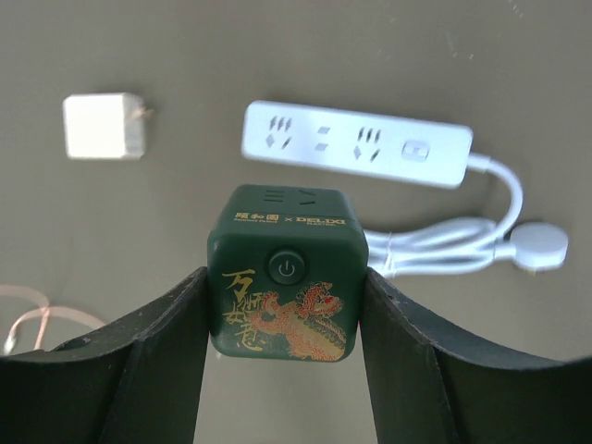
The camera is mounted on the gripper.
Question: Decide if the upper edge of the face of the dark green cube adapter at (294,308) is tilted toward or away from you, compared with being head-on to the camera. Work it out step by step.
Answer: Normal (right, down, forward): [0.01, 0.30, -0.96]
Result: toward me

